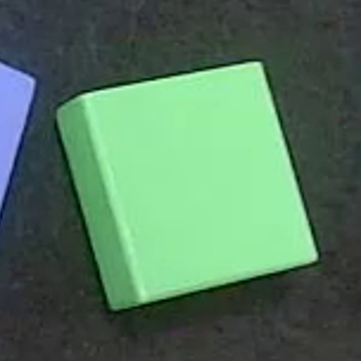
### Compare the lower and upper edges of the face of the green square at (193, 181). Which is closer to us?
the lower edge

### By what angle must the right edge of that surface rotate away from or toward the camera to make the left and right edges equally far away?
turn it 38° toward the camera

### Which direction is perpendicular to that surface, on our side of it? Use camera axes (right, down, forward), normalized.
x=0.60, y=-0.23, z=-0.77

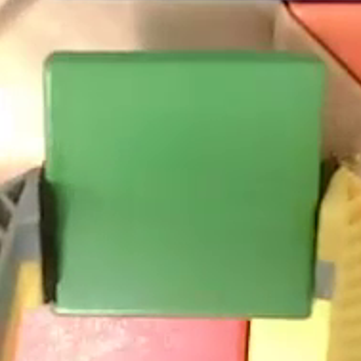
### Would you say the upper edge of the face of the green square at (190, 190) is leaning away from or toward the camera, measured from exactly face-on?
toward the camera

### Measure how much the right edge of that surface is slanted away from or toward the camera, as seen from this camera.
1° toward the camera

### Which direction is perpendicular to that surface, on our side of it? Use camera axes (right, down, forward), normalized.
x=-0.02, y=0.33, z=-0.94

